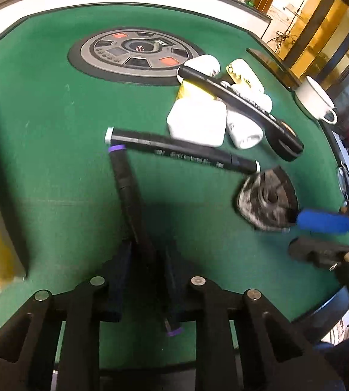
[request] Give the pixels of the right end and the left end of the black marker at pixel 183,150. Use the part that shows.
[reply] 259,171 and 105,135
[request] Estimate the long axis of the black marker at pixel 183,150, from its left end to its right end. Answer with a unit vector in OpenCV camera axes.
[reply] [0.96, 0.18, 0.23]
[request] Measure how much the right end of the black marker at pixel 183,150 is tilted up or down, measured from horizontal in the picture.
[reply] Down by 13 degrees
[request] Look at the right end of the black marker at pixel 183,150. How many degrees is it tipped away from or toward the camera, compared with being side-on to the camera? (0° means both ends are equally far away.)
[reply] Away by 16 degrees
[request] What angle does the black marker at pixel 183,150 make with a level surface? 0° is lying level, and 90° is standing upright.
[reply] 0 degrees
